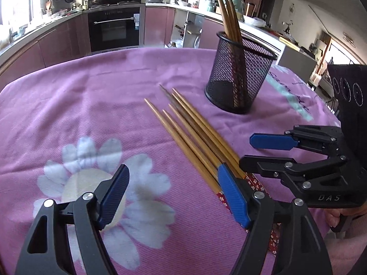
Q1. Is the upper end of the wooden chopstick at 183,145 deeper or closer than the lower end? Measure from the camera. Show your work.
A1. Ends: upper 145,98; lower 220,192
Axis, lower to upper (right, down, forward): (-0.57, -0.70, 0.44)
Result: Deeper.

